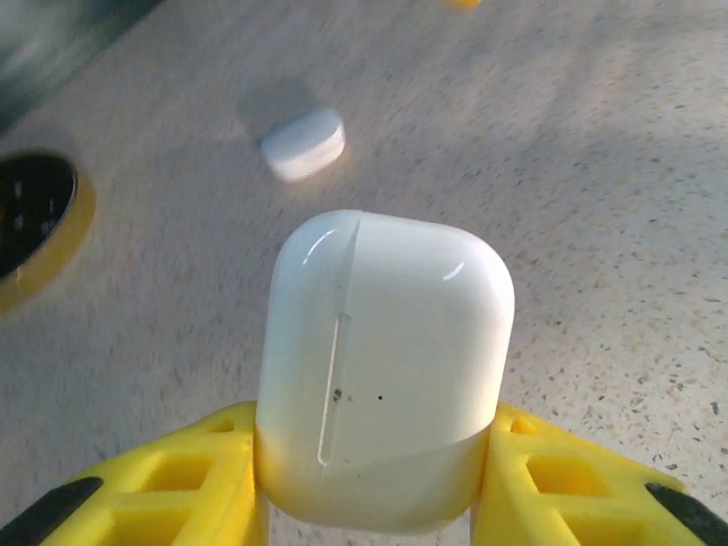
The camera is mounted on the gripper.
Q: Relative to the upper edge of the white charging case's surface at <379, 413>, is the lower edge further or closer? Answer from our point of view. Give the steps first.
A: Normal (right, down, forward): [-0.01, 0.12, -0.99]
Result: further
